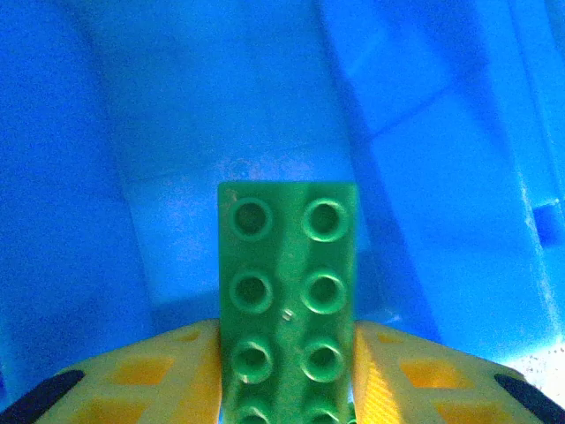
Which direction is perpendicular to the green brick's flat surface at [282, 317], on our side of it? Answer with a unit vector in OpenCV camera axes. [0.01, 0.08, -1.00]
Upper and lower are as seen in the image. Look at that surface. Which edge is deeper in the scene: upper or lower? The lower edge
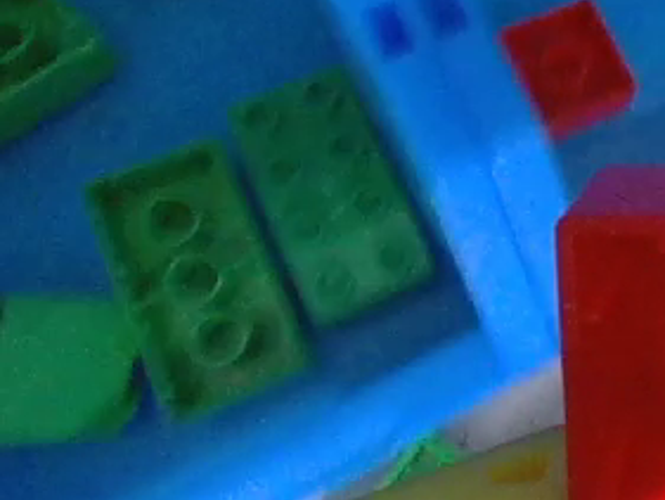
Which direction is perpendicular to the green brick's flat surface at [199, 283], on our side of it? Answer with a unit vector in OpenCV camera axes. [-0.19, -0.16, -0.97]
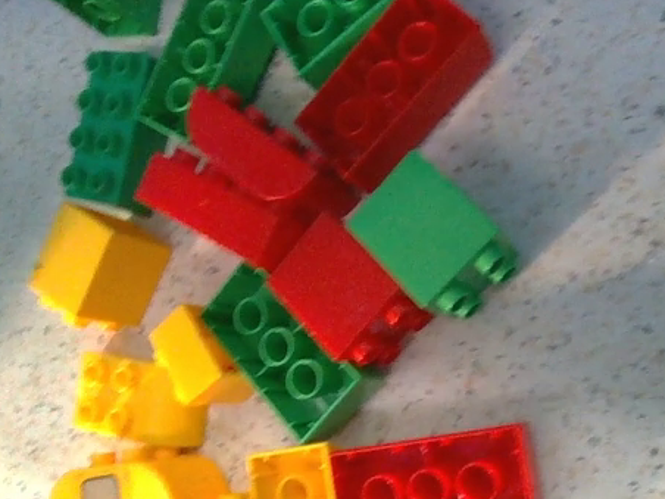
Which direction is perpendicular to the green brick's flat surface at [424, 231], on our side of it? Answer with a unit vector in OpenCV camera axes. [-0.47, -0.21, -0.85]
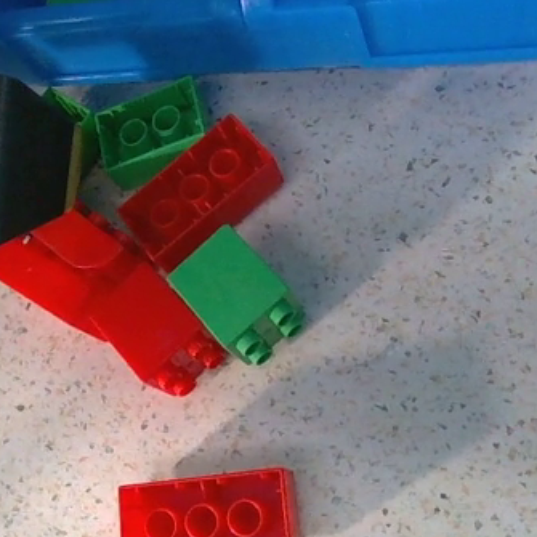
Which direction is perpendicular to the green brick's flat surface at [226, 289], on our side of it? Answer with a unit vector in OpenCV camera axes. [-0.24, -0.36, -0.90]
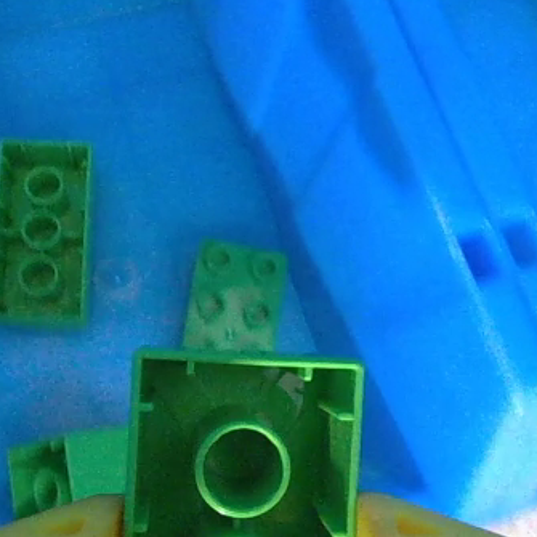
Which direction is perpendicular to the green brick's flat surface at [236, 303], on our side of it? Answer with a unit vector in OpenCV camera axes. [0.21, -0.23, -0.95]
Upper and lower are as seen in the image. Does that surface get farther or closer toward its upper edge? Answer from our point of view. Farther
